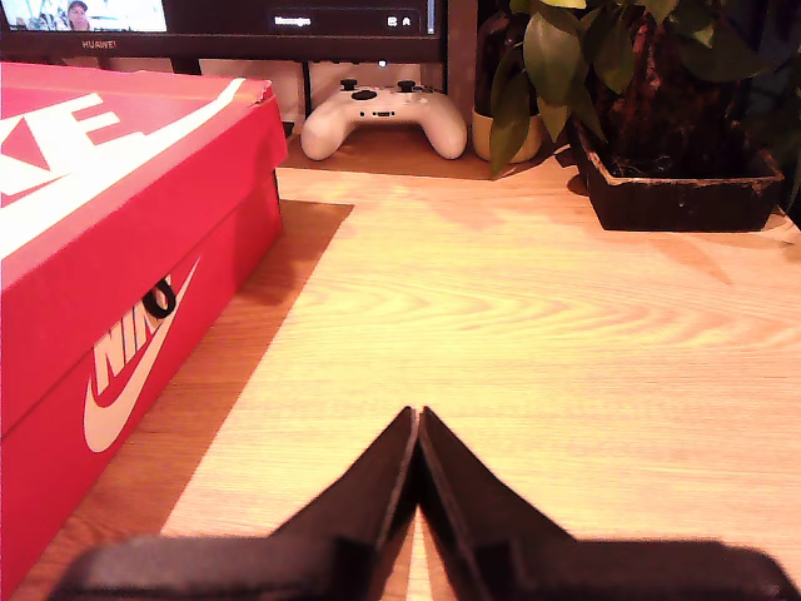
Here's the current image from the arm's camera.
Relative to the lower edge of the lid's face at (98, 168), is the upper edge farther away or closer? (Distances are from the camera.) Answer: Farther away
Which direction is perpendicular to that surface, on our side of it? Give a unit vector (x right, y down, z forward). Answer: [-0.01, -0.80, -0.60]
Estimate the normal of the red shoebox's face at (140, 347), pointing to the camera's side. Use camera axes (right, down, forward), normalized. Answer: [0.97, 0.20, -0.11]
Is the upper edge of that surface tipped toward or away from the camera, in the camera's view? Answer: Toward
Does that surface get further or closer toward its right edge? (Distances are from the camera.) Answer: Further
